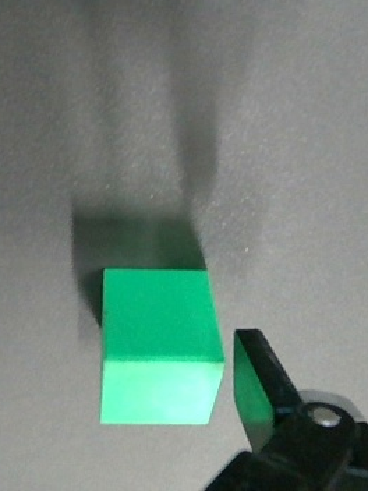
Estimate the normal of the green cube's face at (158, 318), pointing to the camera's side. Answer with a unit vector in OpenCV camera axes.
(0.10, -0.71, -0.70)
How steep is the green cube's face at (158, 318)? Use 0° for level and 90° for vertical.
89 degrees
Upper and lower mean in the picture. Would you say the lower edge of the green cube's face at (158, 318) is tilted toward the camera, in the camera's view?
Yes
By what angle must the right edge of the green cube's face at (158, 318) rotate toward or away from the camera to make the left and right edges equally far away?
Turn it 5 degrees toward the camera
